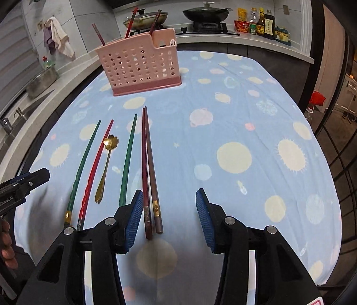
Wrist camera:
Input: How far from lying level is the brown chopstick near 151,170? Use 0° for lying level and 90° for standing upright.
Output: 1°
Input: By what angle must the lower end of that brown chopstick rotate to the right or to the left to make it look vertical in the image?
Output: turn it left by 7°
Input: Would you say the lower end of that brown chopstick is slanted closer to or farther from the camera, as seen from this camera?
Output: closer
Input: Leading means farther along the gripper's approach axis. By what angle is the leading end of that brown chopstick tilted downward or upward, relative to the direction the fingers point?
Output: up by 38°
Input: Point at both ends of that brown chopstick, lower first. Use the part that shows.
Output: 160,233 and 145,106
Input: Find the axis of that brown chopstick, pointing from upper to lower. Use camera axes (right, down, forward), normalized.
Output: x=0.20, y=0.77, z=-0.61
